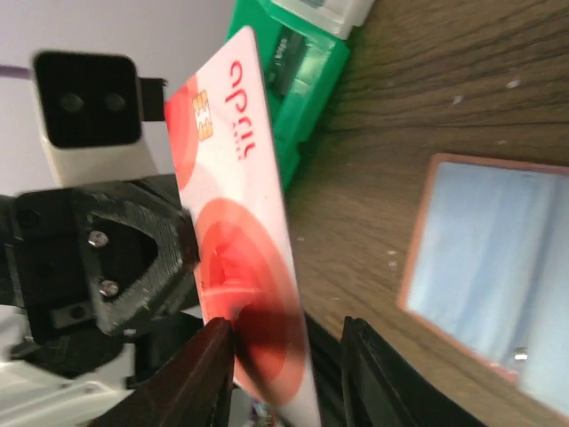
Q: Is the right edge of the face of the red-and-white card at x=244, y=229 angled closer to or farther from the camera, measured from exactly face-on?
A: Closer to the camera
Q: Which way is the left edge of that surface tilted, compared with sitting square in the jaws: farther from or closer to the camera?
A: Farther from the camera
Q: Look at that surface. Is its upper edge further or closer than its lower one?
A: Closer
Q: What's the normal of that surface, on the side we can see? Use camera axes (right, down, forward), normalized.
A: x=-0.78, y=0.19, z=-0.60
